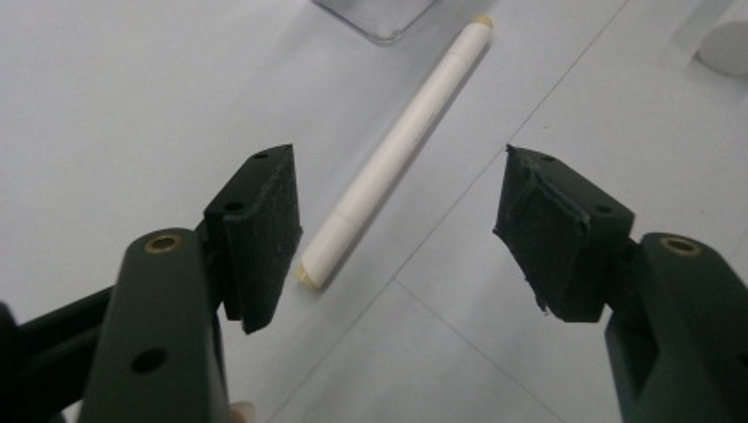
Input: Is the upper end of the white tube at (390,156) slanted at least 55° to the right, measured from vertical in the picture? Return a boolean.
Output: False
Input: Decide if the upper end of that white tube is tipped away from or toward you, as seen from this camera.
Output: Away
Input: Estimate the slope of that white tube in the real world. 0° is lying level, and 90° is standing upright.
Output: 0°
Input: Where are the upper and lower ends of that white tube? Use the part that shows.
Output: (488,16) and (303,282)
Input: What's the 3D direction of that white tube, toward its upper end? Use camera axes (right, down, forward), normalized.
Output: (0.54, -0.80, 0.25)
